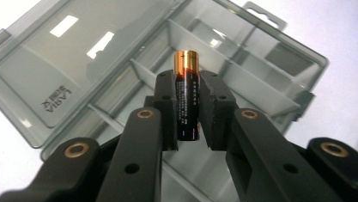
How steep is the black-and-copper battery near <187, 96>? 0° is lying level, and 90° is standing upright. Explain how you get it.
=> Ends: upper <186, 50>; lower <188, 140>
Axis, lower to upper (right, down, forward): x=-0.02, y=-1.00, z=0.09
Up: x=0.03, y=-0.28, z=-0.96
Result: 11°
